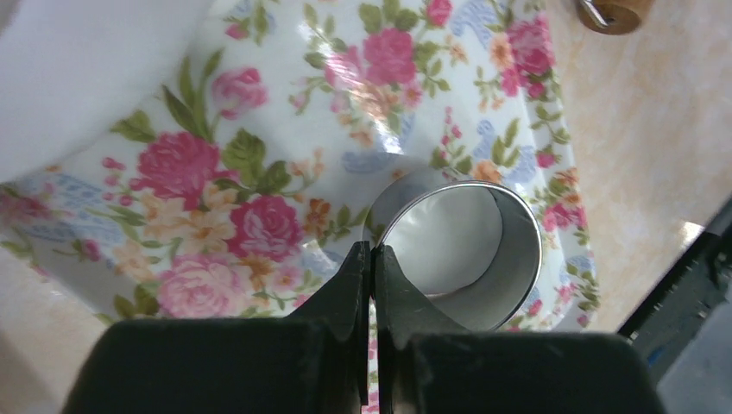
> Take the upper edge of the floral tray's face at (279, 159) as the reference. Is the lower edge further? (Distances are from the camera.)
Yes
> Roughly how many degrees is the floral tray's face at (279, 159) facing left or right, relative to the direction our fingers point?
Right by 31 degrees
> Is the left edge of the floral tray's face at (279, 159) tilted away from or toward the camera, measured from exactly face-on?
Toward
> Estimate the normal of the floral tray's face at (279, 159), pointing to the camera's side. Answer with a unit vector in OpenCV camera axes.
(0.45, 0.29, -0.85)
